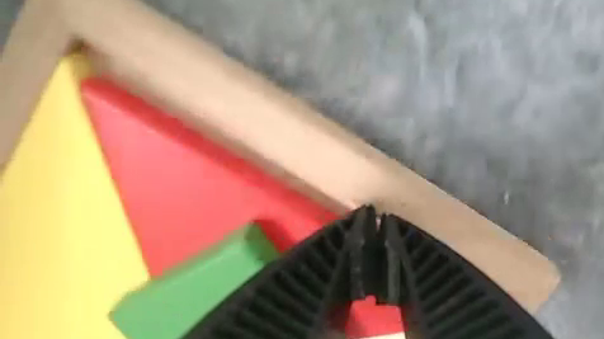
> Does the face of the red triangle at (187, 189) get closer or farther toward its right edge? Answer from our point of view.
closer
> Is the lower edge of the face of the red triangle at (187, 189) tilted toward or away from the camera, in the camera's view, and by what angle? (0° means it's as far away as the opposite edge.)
away from the camera by 27 degrees
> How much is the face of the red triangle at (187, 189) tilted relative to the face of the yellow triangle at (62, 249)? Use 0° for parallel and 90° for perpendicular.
2 degrees
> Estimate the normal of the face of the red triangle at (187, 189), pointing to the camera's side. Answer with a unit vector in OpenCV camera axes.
x=-0.17, y=0.41, z=-0.90
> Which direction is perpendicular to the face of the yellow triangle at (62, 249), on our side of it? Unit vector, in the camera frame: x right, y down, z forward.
x=-0.17, y=0.37, z=-0.91
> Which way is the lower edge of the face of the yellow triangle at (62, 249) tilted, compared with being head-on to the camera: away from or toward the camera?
away from the camera
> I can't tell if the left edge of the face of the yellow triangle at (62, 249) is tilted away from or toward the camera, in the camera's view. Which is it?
away from the camera
